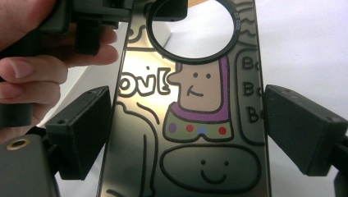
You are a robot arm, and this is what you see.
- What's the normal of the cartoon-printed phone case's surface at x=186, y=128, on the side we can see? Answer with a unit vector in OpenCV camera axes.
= x=-0.10, y=-0.27, z=-0.96
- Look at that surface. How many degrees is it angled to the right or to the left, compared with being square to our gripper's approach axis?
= 7° left
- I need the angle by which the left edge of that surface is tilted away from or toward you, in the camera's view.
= 2° away
